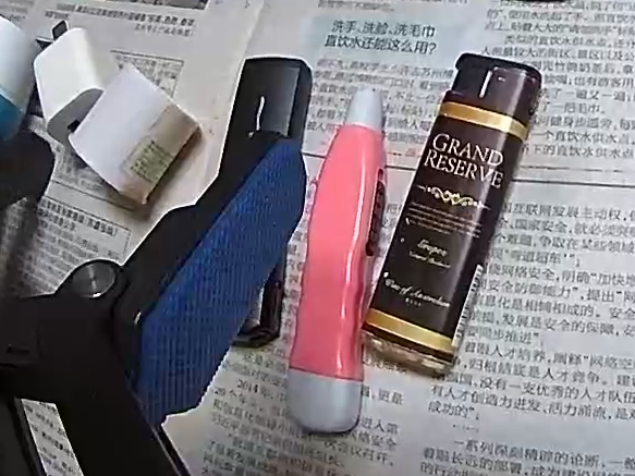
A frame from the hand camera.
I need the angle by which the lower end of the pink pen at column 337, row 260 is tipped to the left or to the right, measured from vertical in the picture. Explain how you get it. Ends: lower column 318, row 433; upper column 367, row 87
Result: left by 8 deg
